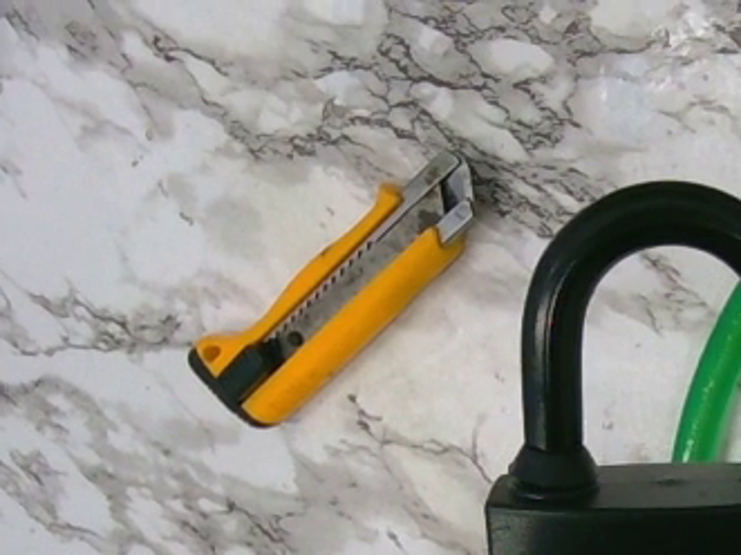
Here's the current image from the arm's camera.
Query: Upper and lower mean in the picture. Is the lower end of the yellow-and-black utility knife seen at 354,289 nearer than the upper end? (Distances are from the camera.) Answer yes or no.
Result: no
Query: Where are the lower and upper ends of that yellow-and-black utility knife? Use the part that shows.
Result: 234,411 and 472,171
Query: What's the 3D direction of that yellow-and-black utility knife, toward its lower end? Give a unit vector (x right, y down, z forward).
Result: x=-0.56, y=0.58, z=0.59
